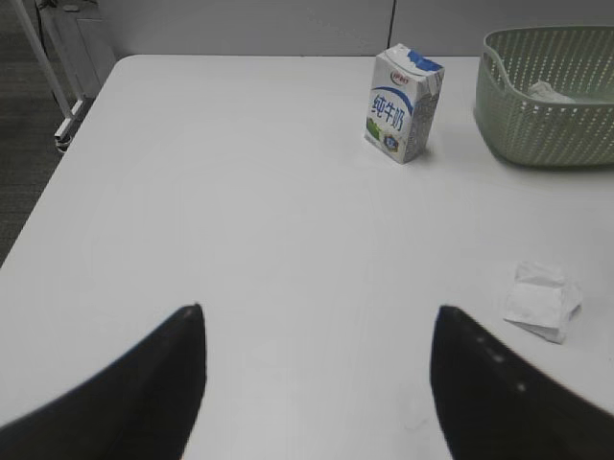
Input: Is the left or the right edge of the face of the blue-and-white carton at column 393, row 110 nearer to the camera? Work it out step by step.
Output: Normal (right, down, forward): (-0.82, 0.38, -0.43)
Result: the right edge
